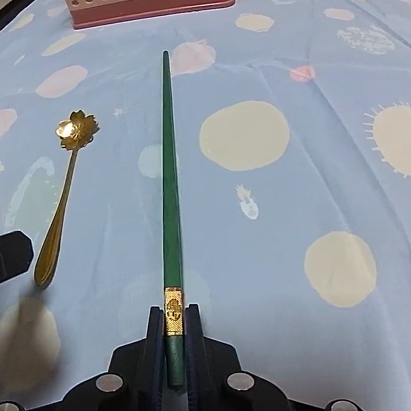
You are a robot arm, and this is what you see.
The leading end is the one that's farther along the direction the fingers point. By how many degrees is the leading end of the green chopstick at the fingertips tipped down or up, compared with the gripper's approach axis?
Up by 42 deg
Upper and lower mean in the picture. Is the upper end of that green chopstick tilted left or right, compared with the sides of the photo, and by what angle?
Left by 2 deg
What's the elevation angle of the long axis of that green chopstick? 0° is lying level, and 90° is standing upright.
3 deg
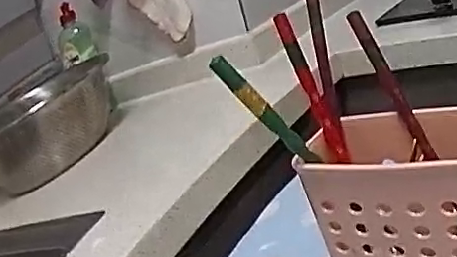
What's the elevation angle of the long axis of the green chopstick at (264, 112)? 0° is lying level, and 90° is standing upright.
66 deg
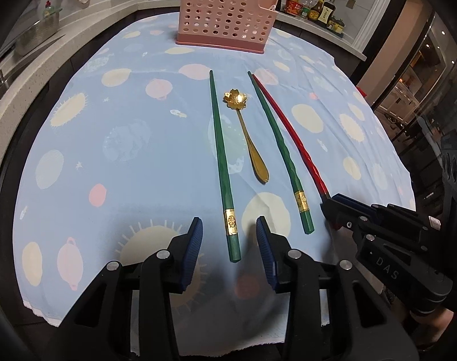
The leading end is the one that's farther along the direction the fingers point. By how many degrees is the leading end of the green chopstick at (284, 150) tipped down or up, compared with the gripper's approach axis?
Up by 48 deg
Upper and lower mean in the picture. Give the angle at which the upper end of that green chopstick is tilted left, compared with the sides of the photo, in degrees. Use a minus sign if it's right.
21
